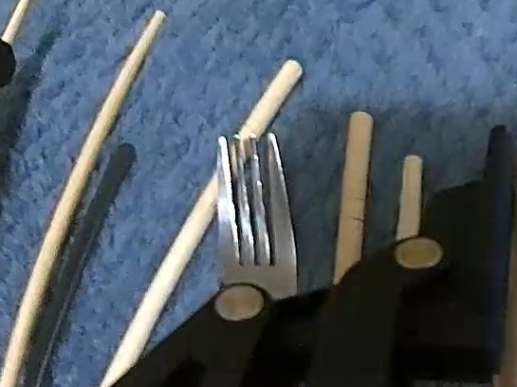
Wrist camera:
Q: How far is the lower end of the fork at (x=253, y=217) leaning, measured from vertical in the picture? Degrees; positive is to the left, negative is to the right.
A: -2
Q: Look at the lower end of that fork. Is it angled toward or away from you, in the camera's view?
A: Toward.
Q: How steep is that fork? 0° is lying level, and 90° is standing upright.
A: 6 degrees.
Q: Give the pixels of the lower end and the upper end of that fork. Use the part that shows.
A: (x=258, y=299) and (x=252, y=134)
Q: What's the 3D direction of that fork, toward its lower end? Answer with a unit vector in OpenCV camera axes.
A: [0.00, 0.95, -0.30]
